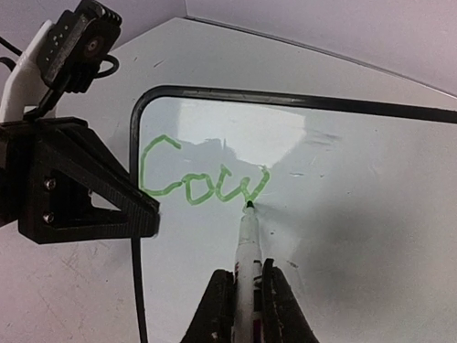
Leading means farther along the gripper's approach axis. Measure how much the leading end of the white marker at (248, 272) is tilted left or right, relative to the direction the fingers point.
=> right by 1 deg
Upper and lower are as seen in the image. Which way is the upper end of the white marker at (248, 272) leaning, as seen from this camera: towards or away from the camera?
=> away
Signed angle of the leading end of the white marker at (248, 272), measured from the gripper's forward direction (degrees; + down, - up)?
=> 17
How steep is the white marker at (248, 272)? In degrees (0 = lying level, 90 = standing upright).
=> 31 deg
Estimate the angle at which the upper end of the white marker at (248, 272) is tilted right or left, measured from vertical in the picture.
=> right by 1 deg
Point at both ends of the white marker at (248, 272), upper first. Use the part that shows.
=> (250, 201) and (247, 342)
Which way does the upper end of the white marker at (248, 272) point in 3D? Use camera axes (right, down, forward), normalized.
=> (0.07, -0.30, 0.95)
